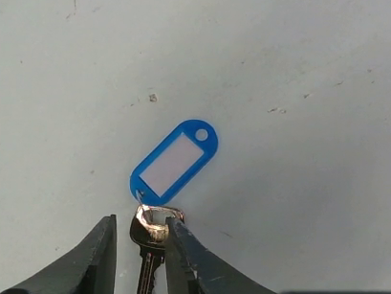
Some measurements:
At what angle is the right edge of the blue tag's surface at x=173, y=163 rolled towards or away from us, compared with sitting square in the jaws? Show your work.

Normal (right, down, forward): x=-0.02, y=-0.23, z=-0.97
Line between the fingertips: x=0.99, y=0.00, z=0.13
Result: 8 deg towards

